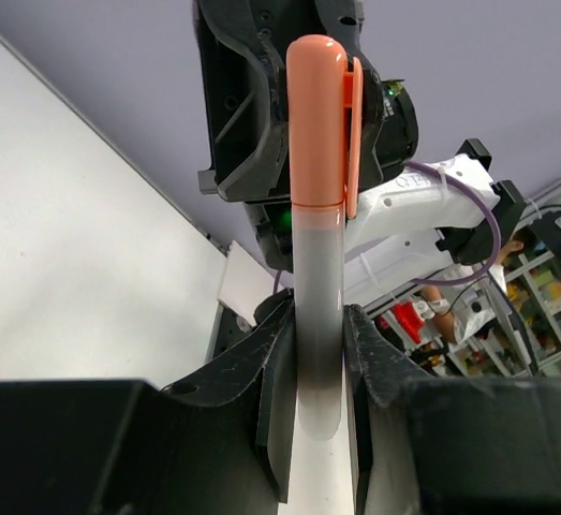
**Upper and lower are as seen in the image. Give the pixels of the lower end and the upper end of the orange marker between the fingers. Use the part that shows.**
column 316, row 438 and column 325, row 36

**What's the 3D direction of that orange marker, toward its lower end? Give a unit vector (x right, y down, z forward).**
[0.01, 0.94, 0.34]

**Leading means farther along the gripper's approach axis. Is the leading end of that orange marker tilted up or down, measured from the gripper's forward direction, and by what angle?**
60° up

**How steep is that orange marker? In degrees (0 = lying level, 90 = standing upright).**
37°

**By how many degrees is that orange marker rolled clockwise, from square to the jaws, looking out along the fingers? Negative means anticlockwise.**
3

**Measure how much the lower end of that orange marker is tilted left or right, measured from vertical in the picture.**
1° left

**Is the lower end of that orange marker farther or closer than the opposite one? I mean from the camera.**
Farther

